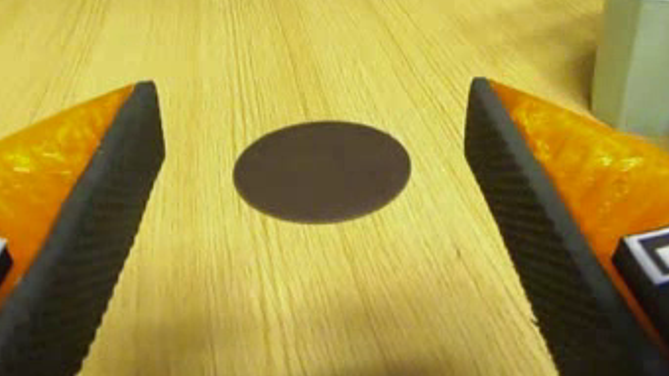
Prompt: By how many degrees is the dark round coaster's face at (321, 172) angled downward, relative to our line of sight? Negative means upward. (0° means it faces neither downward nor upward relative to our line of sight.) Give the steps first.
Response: Normal (right, down, forward): (-0.06, -0.67, -0.74)
Result: -44

